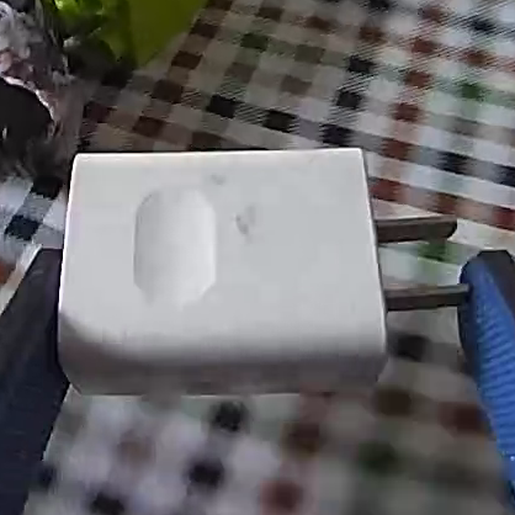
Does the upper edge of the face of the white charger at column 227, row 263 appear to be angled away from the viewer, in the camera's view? Yep
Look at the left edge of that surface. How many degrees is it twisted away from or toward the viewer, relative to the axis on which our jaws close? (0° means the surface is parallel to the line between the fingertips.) Away from the viewer by 1 deg
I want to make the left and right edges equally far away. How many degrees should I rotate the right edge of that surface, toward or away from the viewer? Turn it away from the viewer by 3 deg
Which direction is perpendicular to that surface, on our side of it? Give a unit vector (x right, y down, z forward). (-0.02, -0.40, -0.92)
